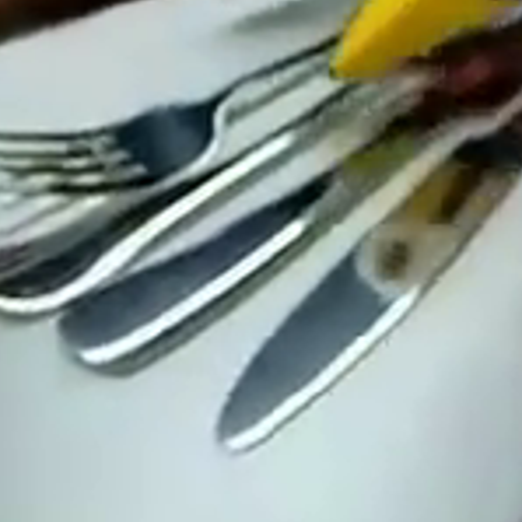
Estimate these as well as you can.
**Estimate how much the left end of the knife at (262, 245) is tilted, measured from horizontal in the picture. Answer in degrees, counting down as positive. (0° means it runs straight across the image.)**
33

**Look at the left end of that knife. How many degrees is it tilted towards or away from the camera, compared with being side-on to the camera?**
towards by 33°

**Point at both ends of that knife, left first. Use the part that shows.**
(71, 353) and (440, 114)

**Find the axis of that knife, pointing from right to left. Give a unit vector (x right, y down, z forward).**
[-0.70, 0.51, -0.50]

